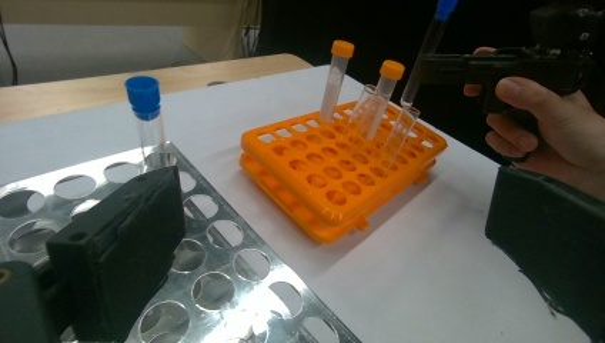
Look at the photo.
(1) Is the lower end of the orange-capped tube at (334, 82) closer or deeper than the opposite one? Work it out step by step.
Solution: Ends: lower (324, 121); upper (345, 41)
Axis, upper to lower (right, down, forward): [-0.20, 0.81, 0.56]
Result: Deeper
